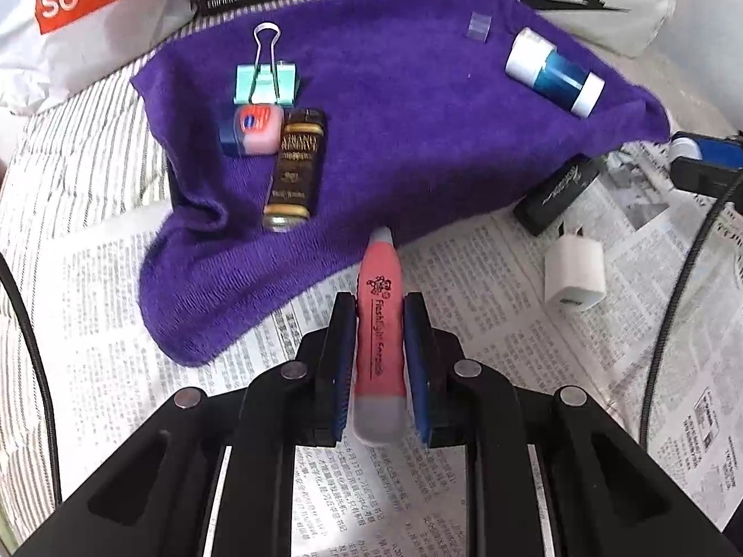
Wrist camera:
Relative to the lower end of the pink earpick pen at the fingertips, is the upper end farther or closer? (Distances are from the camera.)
farther

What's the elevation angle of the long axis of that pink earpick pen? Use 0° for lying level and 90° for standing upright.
3°

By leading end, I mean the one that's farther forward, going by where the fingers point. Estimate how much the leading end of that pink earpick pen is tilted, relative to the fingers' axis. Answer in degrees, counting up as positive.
44

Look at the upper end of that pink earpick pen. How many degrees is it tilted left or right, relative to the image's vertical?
0°

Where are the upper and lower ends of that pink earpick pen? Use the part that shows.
x=380, y=228 and x=380, y=445

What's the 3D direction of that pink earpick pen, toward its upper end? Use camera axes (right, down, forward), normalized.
x=0.01, y=-0.94, z=0.35

